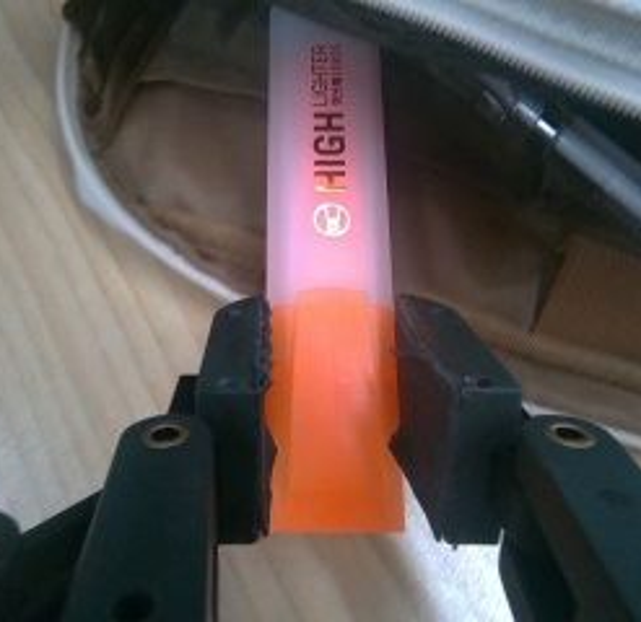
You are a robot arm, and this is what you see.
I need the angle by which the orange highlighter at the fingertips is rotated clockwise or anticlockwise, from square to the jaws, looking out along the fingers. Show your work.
Ends: upper (322, 7); lower (339, 532)
Axis, lower to upper (right, down, forward): [-0.02, -0.93, 0.37]
Fingers: [-0.07, -0.31, 0.95]
Result: 0 degrees
